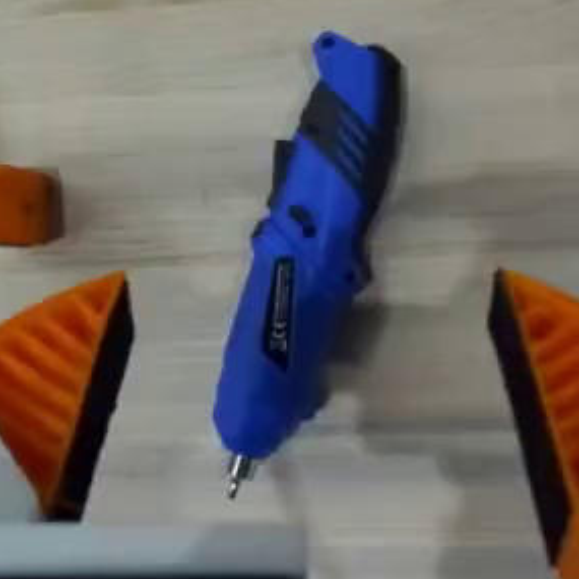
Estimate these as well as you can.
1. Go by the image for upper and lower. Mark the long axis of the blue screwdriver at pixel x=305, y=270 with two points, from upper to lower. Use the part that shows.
x=373, y=44 and x=236, y=499
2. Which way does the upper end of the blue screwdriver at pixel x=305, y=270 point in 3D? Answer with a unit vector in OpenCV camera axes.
[0.29, -0.96, -0.03]
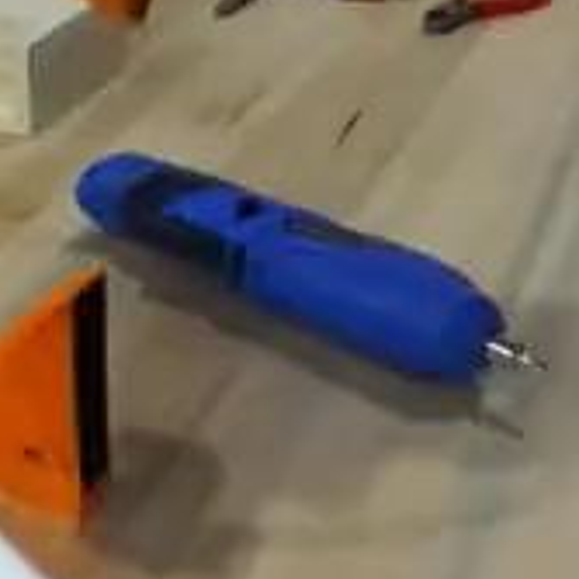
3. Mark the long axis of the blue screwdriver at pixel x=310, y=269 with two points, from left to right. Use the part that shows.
x=84, y=168 and x=540, y=372
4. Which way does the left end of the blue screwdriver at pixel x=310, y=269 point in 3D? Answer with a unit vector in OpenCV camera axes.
[-0.77, -0.36, 0.52]
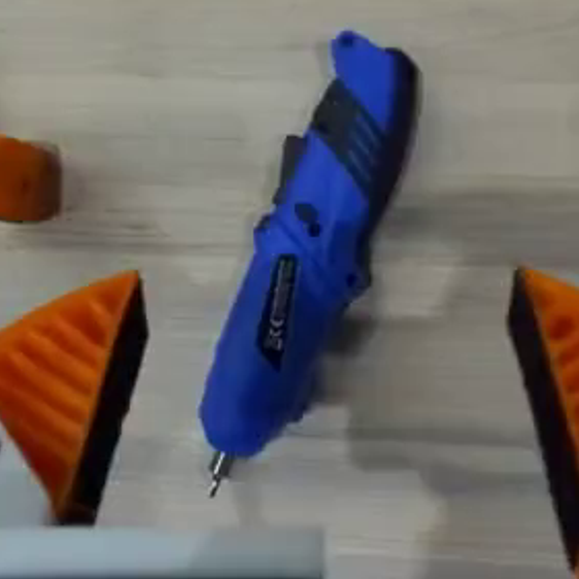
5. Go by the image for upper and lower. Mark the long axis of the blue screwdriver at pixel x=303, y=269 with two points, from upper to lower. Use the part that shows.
x=396, y=49 and x=209, y=494
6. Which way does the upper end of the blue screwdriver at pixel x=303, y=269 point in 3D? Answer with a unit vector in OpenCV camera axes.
[0.39, -0.92, -0.01]
